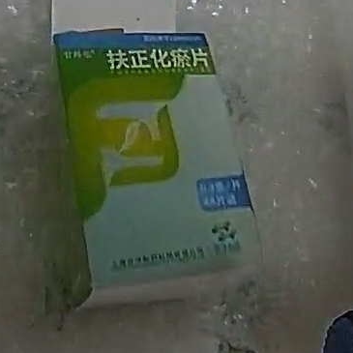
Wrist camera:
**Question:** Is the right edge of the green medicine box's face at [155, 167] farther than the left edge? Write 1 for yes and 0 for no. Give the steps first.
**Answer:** Normal (right, down, forward): x=0.30, y=-0.33, z=-0.89
Result: 1

